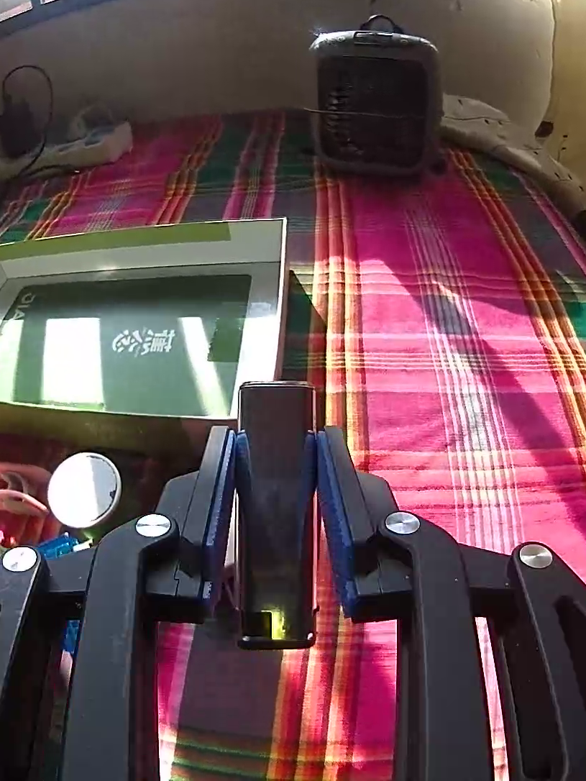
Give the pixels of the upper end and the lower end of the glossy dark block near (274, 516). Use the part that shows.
(269, 381) and (279, 649)
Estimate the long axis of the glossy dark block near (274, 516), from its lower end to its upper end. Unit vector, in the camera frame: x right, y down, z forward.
x=-0.05, y=-0.96, z=0.29
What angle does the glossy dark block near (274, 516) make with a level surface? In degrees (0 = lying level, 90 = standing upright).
19°
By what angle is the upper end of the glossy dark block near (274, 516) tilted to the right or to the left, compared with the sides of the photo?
2° to the left
